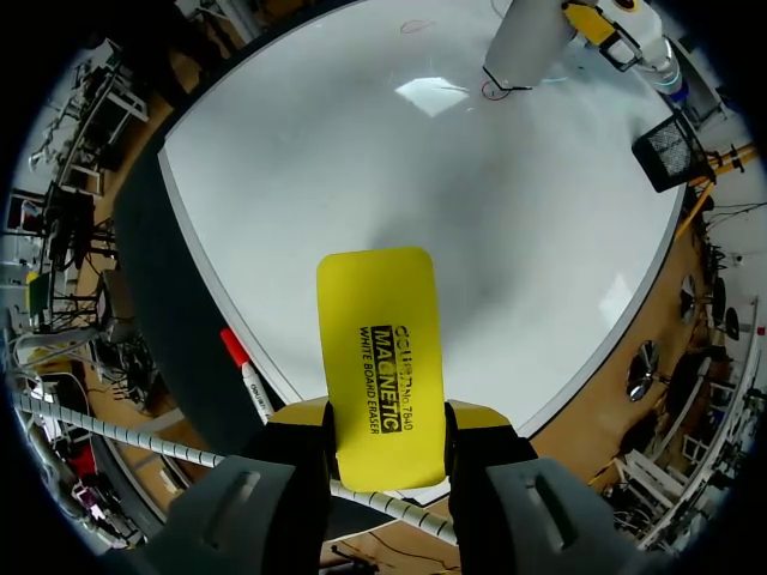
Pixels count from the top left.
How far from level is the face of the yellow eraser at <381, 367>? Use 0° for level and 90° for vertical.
10 deg.

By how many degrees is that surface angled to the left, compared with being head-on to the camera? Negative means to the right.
1

